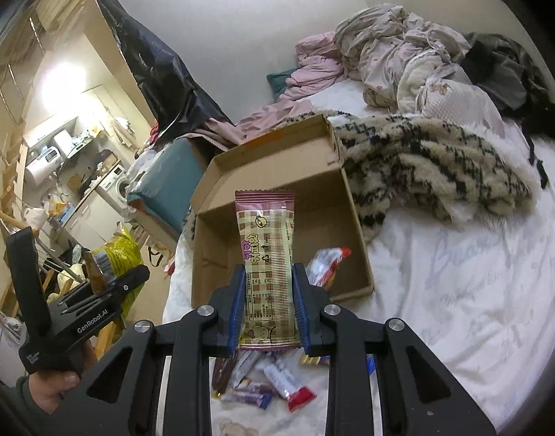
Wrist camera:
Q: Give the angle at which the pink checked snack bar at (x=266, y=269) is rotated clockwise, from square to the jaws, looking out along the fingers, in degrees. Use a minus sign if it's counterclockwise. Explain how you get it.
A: Ends: upper (x=264, y=189); lower (x=269, y=348)
Axis, lower to upper (right, down, forward): x=-0.05, y=-0.96, z=0.29
Fingers: x=-0.04, y=-0.27, z=0.96
Result: -2
